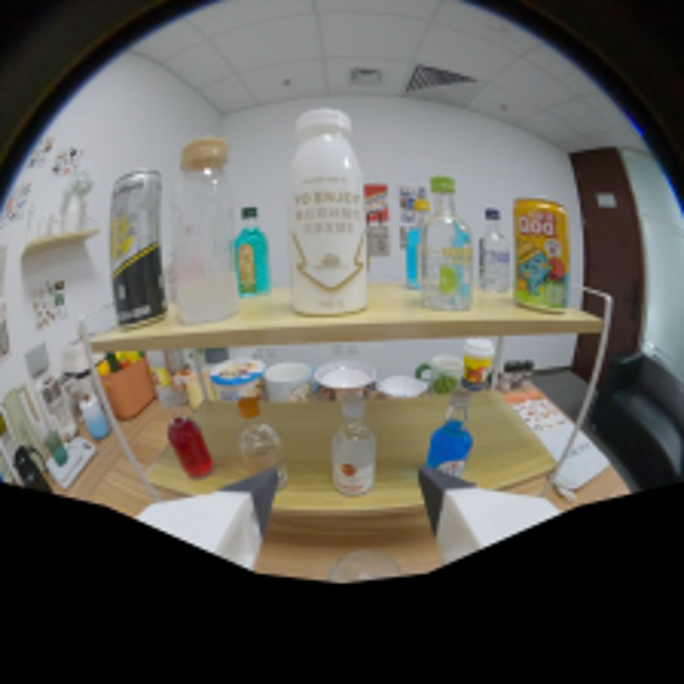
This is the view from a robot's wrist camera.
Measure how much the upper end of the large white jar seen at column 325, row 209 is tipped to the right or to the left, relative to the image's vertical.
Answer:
4° left
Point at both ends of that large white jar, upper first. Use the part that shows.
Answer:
column 319, row 110 and column 333, row 314
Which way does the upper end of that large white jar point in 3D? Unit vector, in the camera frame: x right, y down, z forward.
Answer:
x=-0.07, y=-0.96, z=-0.26
